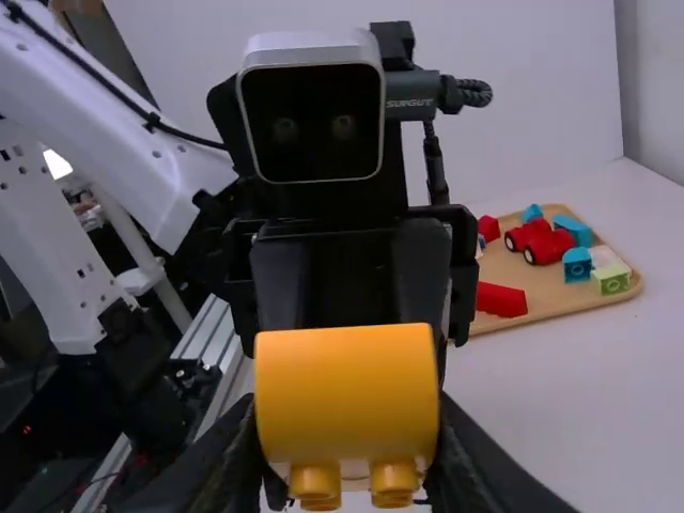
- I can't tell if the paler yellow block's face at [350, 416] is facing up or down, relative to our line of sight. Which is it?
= down
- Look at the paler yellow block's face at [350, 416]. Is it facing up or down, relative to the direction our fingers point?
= up
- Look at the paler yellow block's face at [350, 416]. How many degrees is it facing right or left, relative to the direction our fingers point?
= 2° right
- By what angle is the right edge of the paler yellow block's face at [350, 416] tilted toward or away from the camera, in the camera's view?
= 2° away
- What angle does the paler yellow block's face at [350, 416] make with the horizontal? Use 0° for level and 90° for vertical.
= 79°
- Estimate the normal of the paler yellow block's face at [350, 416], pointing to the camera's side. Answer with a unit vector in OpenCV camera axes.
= x=0.02, y=0.25, z=-0.97
